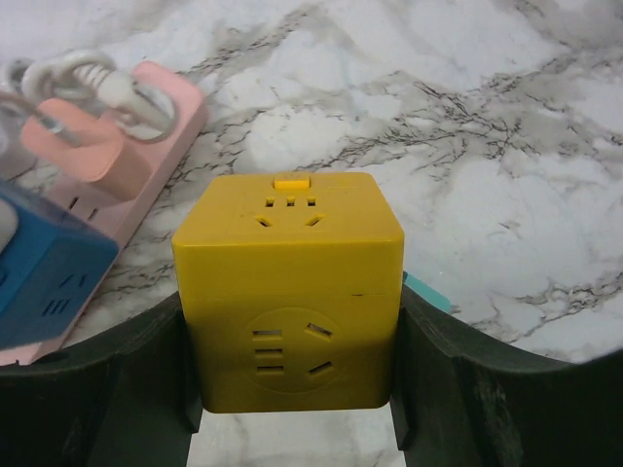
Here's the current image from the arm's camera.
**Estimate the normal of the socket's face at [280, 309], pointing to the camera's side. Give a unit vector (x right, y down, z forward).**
[0.03, 0.39, -0.92]

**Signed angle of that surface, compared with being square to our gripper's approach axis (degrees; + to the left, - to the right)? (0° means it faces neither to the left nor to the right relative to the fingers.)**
-2

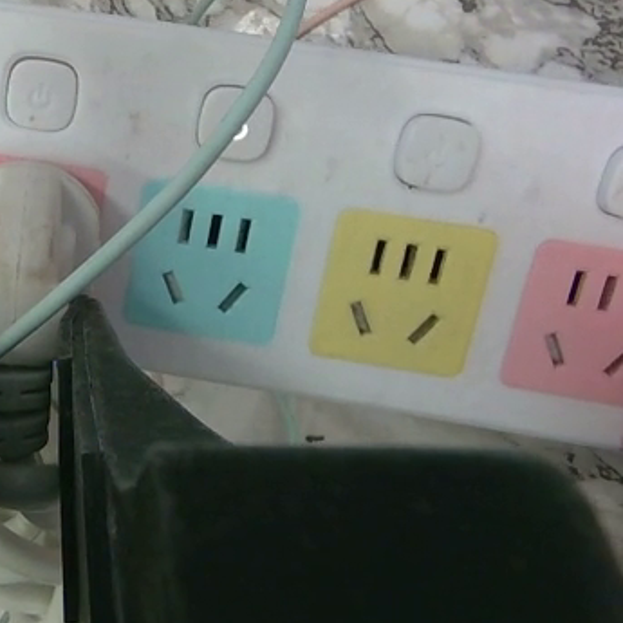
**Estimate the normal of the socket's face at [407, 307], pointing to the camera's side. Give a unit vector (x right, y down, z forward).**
[0.24, 0.31, -0.92]

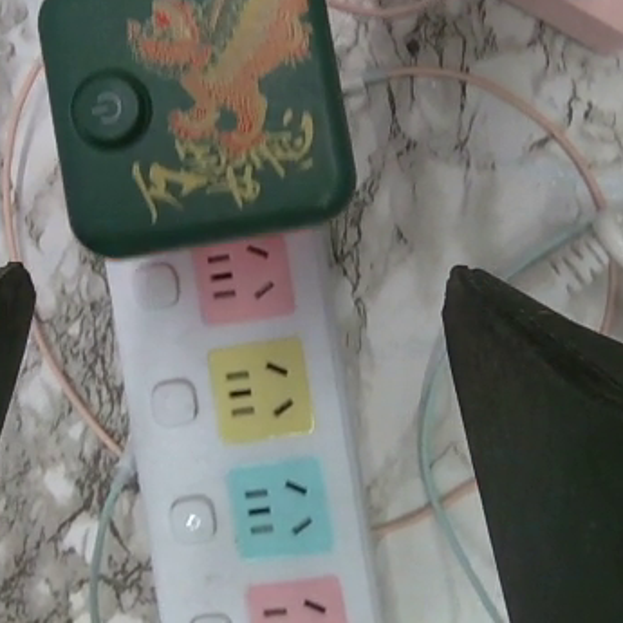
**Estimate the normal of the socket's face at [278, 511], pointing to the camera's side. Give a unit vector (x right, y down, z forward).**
[-0.06, 0.13, -0.99]

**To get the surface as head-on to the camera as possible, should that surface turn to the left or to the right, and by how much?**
Turn it 7 degrees to the right

